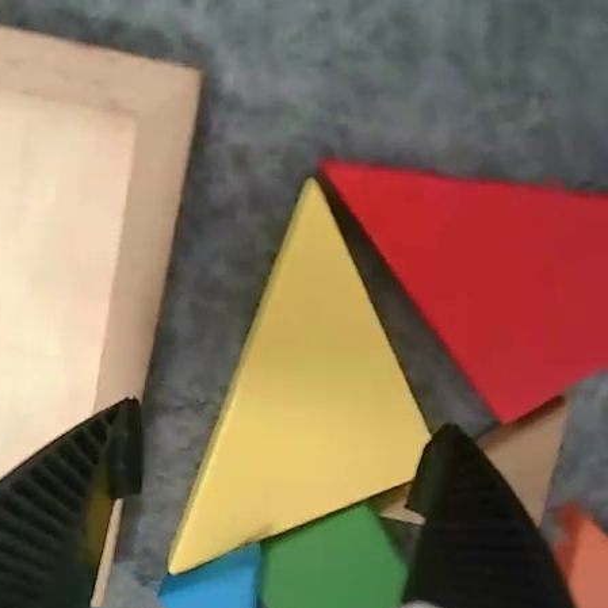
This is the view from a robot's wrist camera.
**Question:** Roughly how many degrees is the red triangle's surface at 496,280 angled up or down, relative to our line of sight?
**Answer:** down by 17 deg

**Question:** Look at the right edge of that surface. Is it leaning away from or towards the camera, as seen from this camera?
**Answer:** away

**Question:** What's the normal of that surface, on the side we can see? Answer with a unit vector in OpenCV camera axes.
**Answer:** [0.17, 0.30, -0.94]

